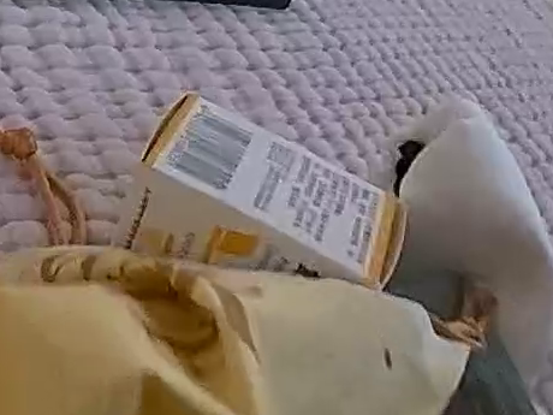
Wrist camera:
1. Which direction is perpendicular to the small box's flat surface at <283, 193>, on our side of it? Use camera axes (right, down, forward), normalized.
(0.40, -0.73, -0.56)
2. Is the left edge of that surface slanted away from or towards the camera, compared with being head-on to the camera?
towards
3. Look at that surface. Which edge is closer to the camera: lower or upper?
lower
